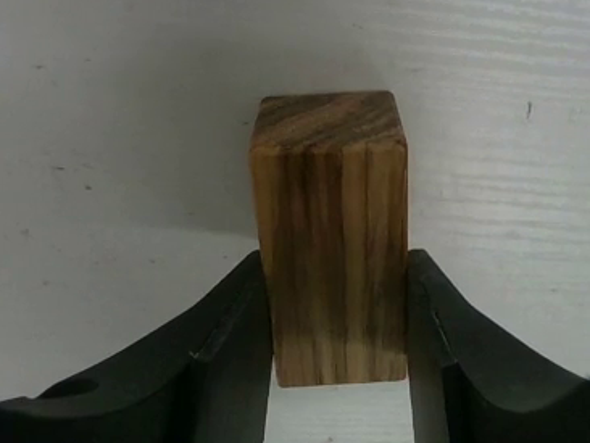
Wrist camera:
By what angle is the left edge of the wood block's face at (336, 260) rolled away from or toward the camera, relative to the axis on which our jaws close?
Toward by 4 degrees.
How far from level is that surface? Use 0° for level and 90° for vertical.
1 degree.
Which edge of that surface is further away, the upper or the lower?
Lower.
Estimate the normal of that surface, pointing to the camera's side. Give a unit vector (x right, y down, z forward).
(-0.03, 0.50, -0.86)
